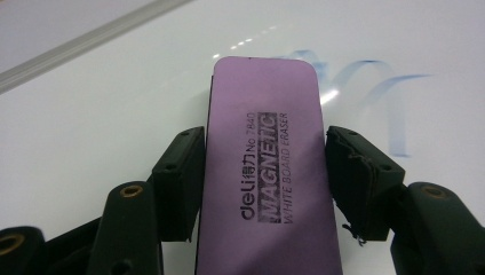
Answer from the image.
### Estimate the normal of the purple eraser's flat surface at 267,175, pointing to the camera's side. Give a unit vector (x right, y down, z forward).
(0.04, -0.42, -0.91)

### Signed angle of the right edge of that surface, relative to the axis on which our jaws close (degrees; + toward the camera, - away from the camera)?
-2

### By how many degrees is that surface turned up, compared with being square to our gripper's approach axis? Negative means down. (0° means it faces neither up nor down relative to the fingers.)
42

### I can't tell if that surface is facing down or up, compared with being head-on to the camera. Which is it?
up

